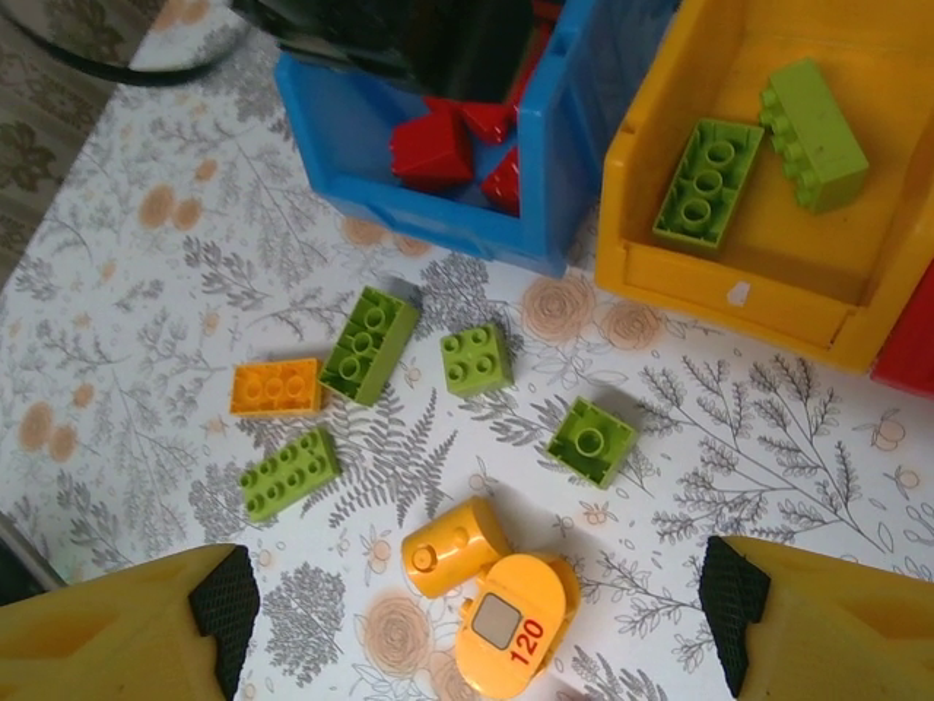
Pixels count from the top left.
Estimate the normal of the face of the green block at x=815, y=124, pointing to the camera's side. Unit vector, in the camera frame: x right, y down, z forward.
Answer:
[-0.40, -0.26, -0.88]
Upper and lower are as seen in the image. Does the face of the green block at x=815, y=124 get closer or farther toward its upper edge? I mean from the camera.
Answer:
farther
